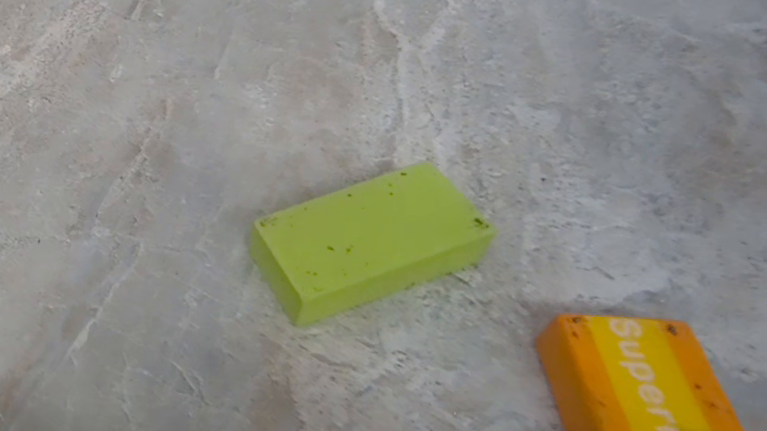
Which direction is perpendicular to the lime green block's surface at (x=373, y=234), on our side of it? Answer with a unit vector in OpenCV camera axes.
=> [0.21, -0.62, -0.75]
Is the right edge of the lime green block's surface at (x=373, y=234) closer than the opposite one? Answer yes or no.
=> No
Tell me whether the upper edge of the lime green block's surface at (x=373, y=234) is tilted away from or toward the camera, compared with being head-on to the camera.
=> Away from the camera
